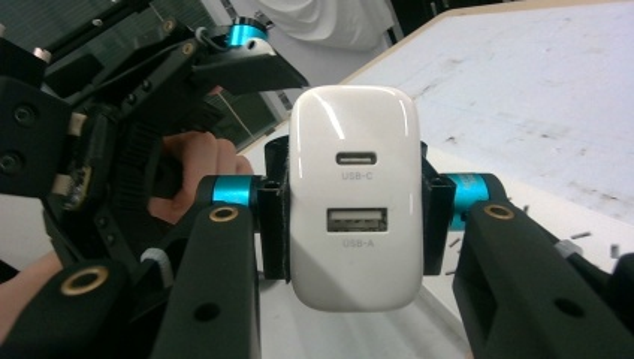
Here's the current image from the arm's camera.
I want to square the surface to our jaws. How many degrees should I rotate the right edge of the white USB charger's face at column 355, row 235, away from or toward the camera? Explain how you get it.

Normal (right, down, forward): x=-0.06, y=-0.04, z=-1.00
Line between the fingertips: x=1.00, y=0.01, z=0.01
Result: Turn it away from the camera by 4°

